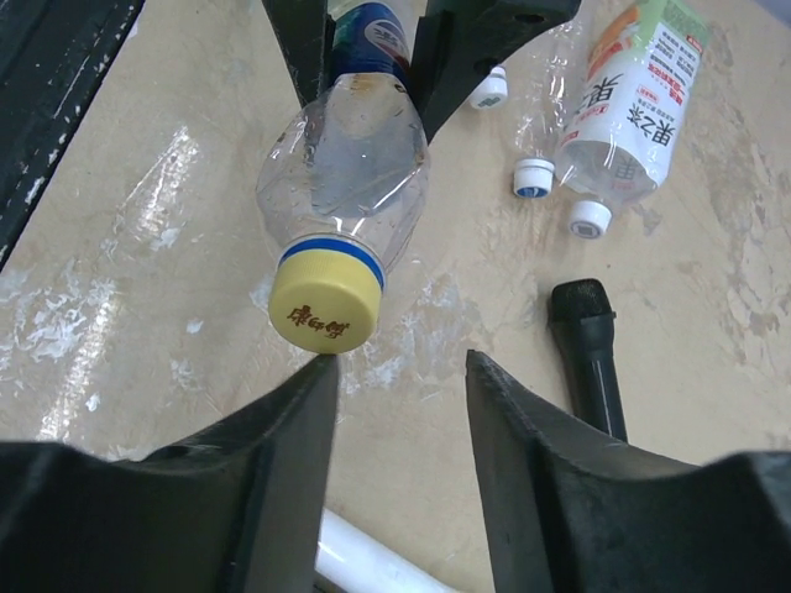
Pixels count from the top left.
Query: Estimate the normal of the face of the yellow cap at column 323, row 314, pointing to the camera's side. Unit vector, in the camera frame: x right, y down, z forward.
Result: [-0.05, 0.65, -0.76]
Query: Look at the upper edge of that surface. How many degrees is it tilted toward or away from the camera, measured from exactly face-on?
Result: Toward the camera by 43 degrees.
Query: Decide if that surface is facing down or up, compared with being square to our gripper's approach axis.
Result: Up.
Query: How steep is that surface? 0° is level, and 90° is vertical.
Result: 54 degrees.
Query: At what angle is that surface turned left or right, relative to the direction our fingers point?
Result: Left by 2 degrees.
